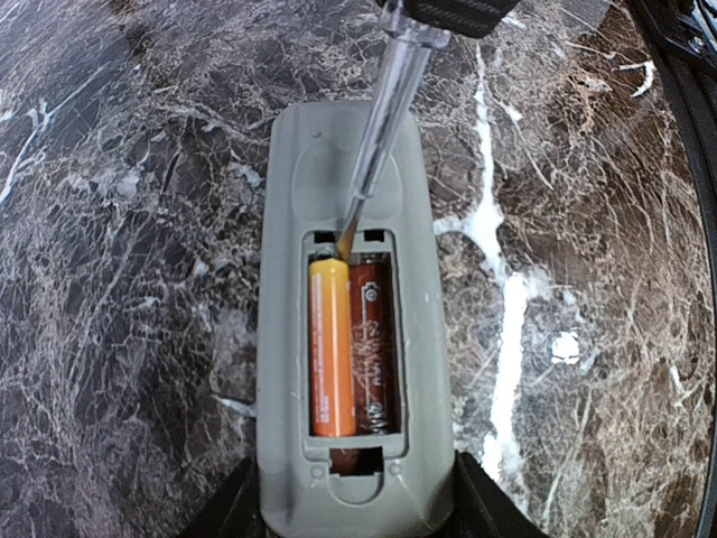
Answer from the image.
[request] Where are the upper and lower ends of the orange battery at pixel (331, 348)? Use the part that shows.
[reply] (330, 259) and (333, 436)
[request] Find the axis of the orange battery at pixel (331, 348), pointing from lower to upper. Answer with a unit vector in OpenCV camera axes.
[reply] [-0.03, -0.95, 0.31]
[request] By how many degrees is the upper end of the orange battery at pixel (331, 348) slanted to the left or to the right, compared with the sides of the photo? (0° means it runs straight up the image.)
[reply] Left by 1°
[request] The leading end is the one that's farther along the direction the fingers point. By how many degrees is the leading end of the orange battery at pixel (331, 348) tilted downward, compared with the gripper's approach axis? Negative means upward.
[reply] -48
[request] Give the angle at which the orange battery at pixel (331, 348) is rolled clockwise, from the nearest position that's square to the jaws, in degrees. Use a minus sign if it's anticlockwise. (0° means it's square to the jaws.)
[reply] -1
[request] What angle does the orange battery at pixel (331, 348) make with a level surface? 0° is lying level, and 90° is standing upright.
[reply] 2°
